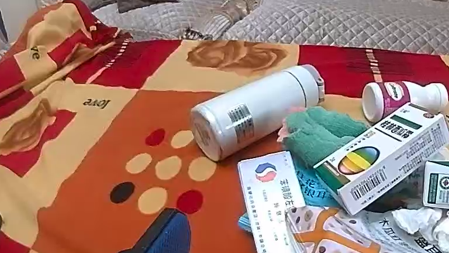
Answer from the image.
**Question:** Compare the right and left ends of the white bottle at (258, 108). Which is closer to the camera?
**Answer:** Left.

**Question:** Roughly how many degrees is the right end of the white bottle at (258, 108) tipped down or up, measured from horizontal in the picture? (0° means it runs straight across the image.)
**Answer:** Up by 30°.

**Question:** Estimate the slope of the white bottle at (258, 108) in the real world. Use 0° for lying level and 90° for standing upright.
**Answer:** 2°.

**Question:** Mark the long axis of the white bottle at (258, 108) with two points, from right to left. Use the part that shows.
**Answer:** (319, 73) and (197, 143)

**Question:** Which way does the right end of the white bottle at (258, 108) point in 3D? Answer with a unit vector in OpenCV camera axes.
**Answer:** [0.78, -0.45, 0.44]

